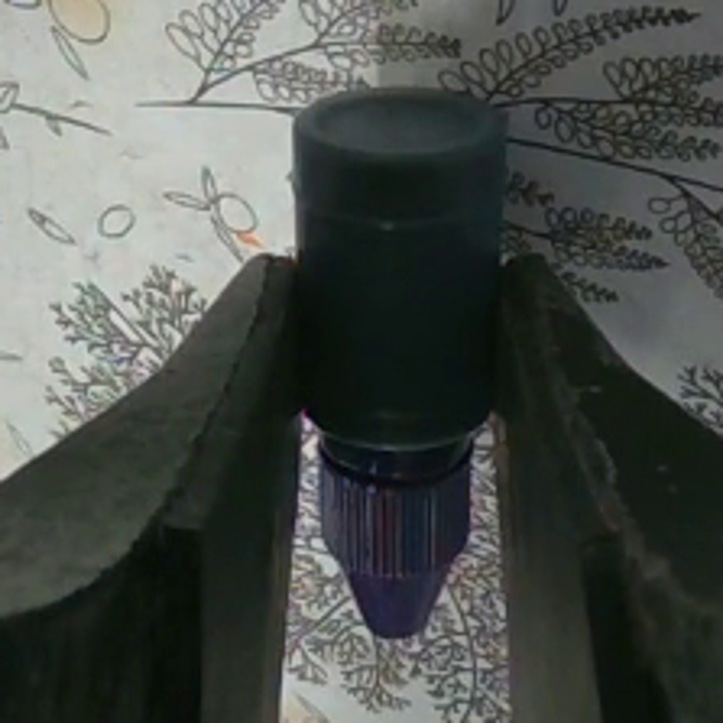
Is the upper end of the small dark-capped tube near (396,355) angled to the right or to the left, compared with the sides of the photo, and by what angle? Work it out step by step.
Ends: upper (403,89); lower (389,637)
Result: to the right by 2 degrees
